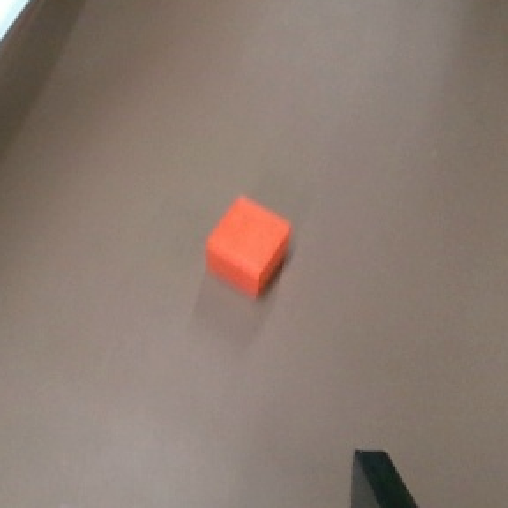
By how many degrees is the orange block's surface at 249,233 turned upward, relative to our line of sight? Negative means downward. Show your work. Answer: Normal (right, down, forward): [0.09, -0.36, -0.93]
Result: 23
